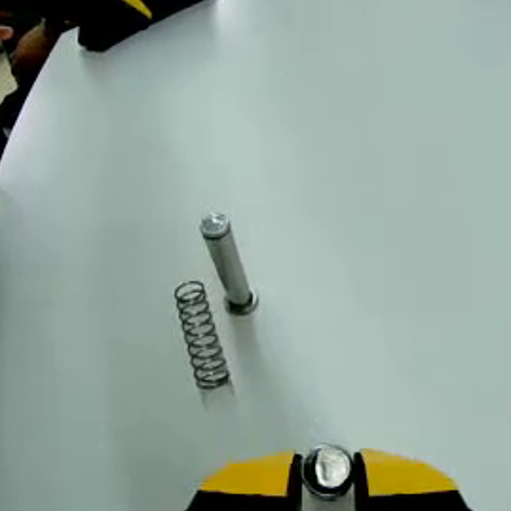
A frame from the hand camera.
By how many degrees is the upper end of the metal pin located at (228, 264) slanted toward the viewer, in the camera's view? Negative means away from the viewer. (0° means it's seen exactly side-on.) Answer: 54
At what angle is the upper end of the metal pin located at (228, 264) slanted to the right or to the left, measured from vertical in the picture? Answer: to the left by 19°
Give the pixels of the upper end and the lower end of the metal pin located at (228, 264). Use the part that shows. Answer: (211, 214) and (246, 314)
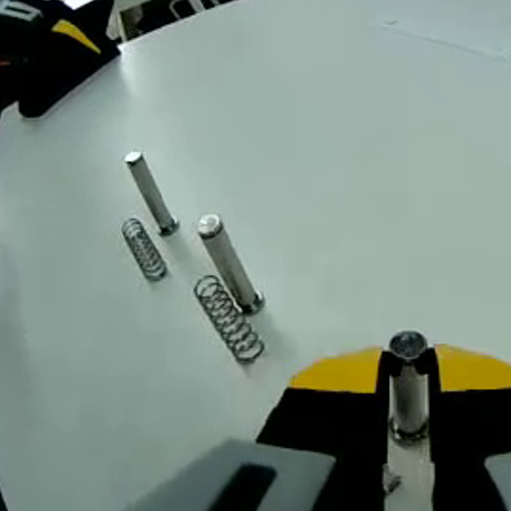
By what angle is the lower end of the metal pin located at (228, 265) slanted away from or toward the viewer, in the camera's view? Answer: away from the viewer by 46°
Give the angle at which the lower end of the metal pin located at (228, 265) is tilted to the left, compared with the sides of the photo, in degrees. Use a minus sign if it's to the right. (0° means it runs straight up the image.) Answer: -28
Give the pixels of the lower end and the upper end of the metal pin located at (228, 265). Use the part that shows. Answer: (255, 312) and (203, 216)
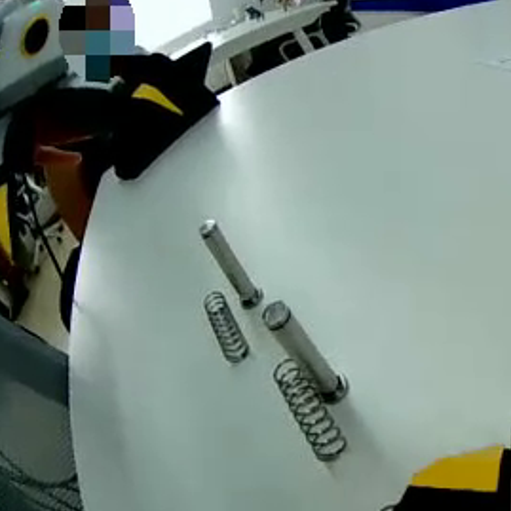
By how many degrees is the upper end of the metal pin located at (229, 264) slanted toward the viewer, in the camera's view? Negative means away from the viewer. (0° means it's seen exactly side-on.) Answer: 32
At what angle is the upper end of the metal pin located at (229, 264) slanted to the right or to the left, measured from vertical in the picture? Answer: to the left by 33°
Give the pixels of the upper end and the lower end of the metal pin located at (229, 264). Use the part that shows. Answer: (203, 222) and (257, 303)
